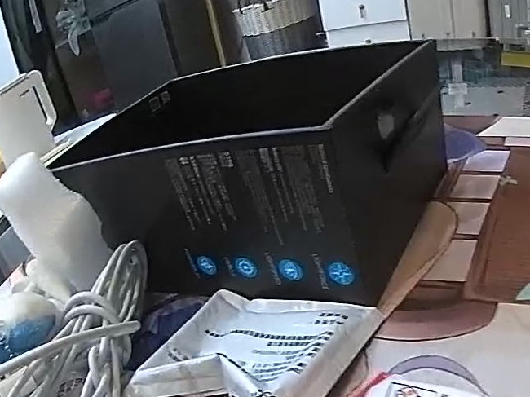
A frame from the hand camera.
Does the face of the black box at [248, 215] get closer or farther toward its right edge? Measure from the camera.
closer

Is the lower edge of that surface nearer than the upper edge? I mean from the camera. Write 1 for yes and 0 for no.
0

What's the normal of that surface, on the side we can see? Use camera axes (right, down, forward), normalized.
[-0.49, 0.51, -0.71]

